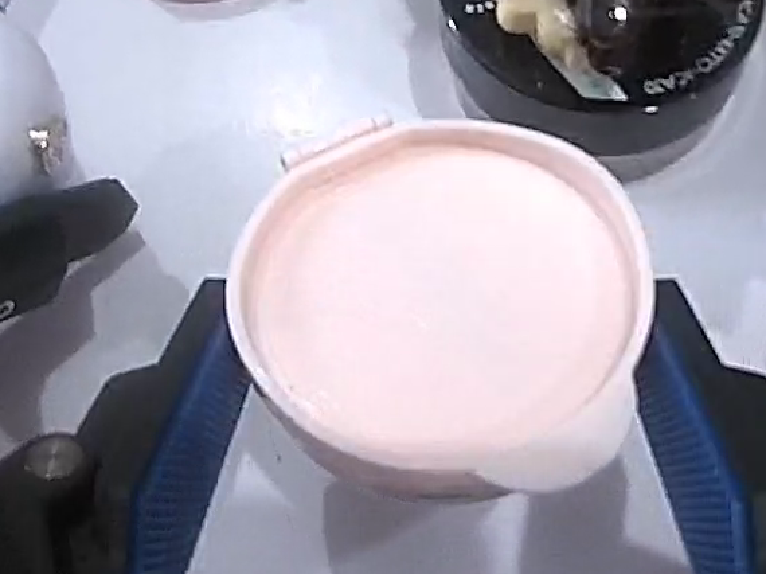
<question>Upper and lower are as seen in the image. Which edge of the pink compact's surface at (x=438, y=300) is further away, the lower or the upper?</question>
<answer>the upper edge</answer>
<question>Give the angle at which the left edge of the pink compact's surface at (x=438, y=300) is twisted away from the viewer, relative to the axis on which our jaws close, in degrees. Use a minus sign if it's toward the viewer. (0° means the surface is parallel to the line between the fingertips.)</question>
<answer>2</answer>
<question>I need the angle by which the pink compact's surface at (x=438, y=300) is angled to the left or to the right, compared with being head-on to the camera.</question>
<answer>to the left by 2 deg</answer>
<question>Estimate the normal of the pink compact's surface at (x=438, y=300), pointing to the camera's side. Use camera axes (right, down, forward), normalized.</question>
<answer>(-0.08, -0.47, -0.88)</answer>
